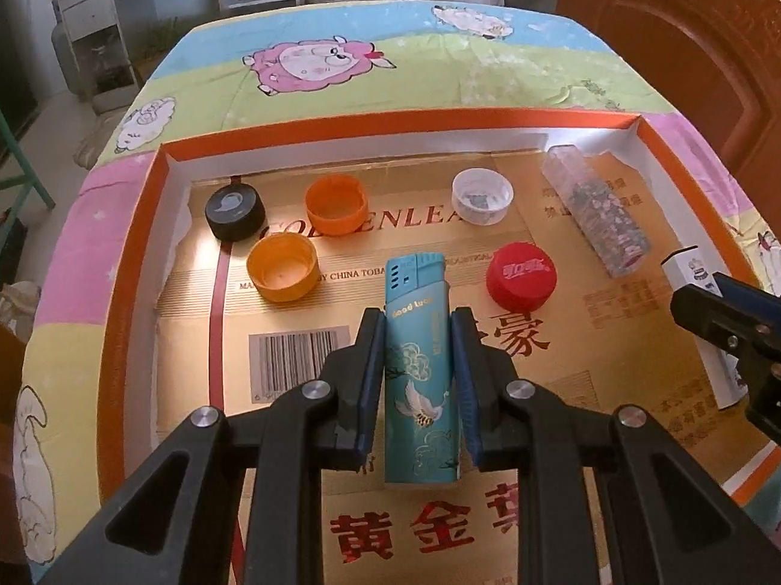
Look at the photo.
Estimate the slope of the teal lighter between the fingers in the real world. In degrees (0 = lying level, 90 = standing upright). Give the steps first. Ends: upper (413,253); lower (425,487)
Axis, lower to upper (right, down, forward): (-0.01, -0.90, 0.44)
Up: (0.01, -0.49, -0.87)
Result: 3 degrees.
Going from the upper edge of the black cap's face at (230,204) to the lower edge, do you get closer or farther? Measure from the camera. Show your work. Normal (right, down, forward): (0.03, -0.47, -0.88)
Result: Closer.
